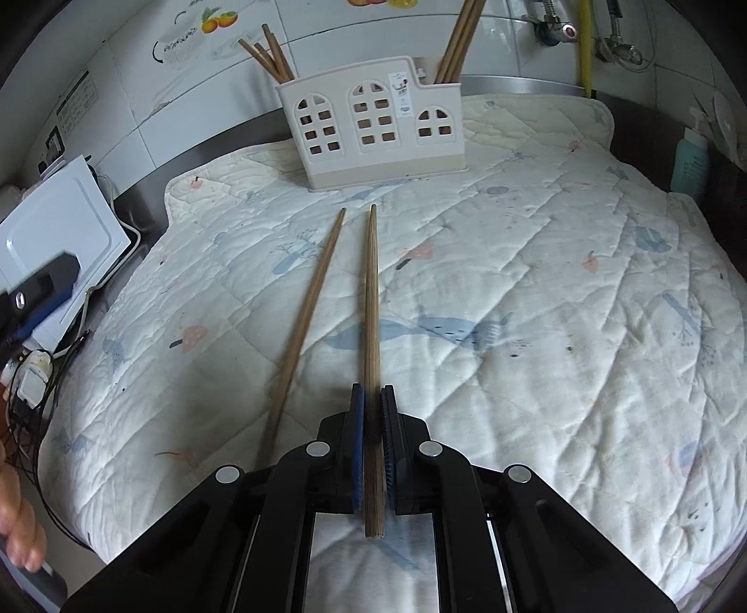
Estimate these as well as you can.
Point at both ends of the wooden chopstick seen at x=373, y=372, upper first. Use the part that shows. x=370, y=204 and x=374, y=537
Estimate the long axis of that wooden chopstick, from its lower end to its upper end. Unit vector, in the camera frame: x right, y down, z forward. x=-0.01, y=-0.71, z=0.71
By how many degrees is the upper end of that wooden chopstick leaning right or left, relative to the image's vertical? Left by 1 deg
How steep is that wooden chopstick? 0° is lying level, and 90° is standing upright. 0 deg
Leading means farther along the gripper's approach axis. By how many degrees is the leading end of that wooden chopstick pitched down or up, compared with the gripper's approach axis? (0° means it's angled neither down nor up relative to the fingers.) Up by 33 deg
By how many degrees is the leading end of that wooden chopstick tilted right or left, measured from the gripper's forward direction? 0 deg
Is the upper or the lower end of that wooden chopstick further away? Upper
